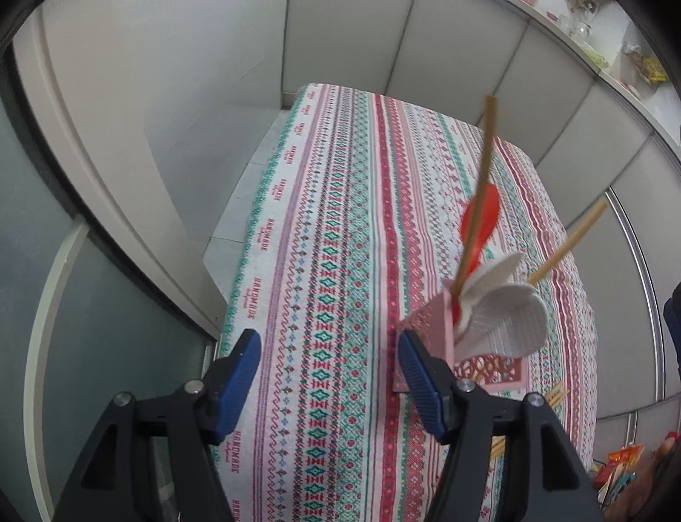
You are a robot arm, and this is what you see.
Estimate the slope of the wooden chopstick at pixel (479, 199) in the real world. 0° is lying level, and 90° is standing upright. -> 61 degrees
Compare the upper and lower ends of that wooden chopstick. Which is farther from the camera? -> The lower end
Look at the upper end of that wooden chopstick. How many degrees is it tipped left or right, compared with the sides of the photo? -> Right by 11 degrees
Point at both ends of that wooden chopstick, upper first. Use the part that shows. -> (492, 95) and (453, 301)
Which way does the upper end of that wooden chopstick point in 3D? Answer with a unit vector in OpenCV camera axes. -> (0.01, -0.85, -0.53)
